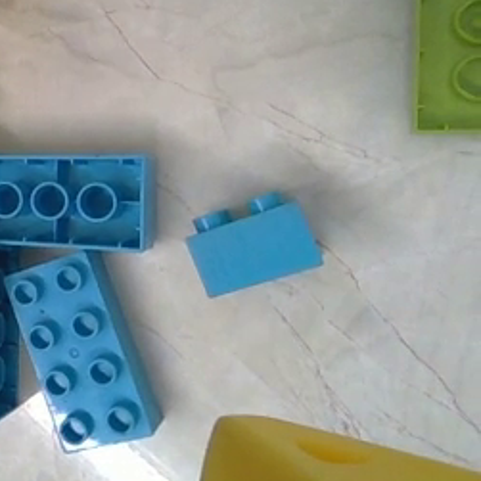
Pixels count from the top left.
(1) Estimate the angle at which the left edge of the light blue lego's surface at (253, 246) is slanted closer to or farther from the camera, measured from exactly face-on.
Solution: 3° farther
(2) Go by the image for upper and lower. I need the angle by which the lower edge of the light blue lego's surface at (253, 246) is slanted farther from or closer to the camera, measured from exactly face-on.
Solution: 4° farther
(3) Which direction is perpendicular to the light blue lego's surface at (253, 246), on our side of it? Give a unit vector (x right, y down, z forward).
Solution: [-0.06, 0.07, -1.00]
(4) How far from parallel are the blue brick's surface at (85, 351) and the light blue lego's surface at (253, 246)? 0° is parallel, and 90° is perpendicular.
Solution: 0°
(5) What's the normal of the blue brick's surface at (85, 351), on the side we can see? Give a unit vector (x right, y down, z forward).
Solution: [-0.06, 0.06, -1.00]
